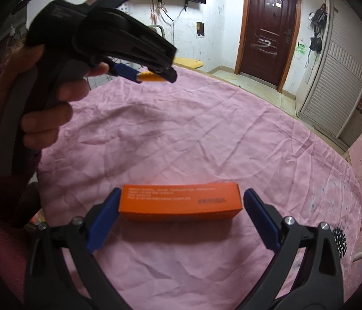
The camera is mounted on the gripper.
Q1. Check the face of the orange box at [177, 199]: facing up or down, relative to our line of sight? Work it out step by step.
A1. Normal (right, down, forward): [0.01, -0.63, -0.78]
Result: up

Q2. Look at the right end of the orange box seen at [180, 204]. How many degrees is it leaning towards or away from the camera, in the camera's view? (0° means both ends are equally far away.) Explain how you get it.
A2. Ends: right [242, 200]; left [119, 200]
Axis, left to right (right, down, forward): [1.00, 0.01, 0.01]
Result: 0°

